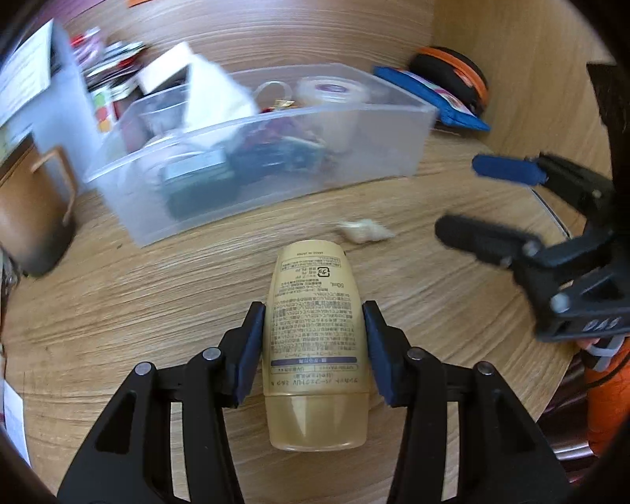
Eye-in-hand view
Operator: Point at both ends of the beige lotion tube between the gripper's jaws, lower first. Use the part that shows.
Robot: (315, 452) and (312, 239)
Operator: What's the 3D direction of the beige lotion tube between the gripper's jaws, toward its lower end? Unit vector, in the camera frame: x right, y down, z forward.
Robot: x=0.01, y=0.80, z=-0.60
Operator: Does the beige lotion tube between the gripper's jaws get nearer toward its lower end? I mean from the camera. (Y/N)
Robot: Y
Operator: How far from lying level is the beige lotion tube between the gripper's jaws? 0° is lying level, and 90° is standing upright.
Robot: 0 degrees
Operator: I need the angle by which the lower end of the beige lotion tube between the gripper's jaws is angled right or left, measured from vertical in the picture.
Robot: 1 degree right
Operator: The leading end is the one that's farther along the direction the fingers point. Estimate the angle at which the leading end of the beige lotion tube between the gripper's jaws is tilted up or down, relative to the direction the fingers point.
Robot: 37 degrees up
